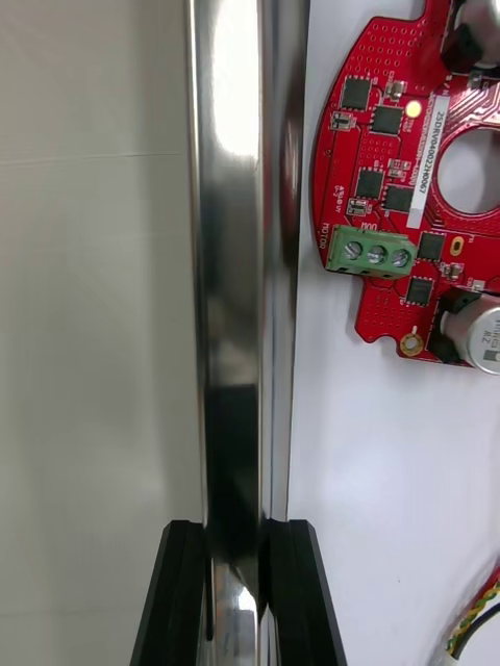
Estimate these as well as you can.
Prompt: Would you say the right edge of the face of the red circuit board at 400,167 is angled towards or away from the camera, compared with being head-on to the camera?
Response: away

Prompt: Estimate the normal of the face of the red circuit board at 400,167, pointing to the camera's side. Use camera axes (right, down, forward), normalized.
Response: [0.09, 0.28, -0.95]

